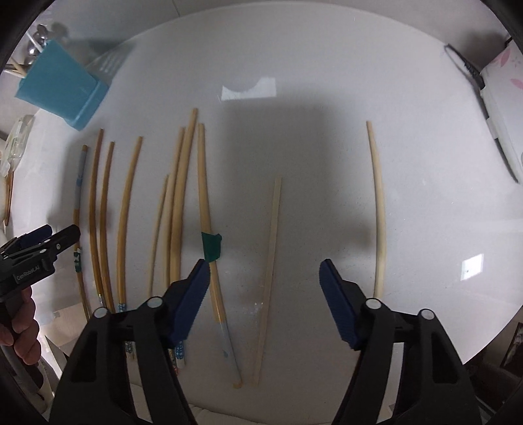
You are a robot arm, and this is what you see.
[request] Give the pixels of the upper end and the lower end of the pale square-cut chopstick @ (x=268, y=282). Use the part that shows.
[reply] (x=278, y=177) and (x=256, y=385)
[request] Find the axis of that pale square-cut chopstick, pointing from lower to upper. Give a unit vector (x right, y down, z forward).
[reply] x=0.10, y=-0.99, z=0.06
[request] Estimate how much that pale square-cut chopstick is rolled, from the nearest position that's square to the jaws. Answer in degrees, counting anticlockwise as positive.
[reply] -6
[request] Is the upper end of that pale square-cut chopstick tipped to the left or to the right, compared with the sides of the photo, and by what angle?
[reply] right by 6 deg
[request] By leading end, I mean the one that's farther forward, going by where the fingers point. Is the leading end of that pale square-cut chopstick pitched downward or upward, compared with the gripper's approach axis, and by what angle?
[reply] up by 72 deg
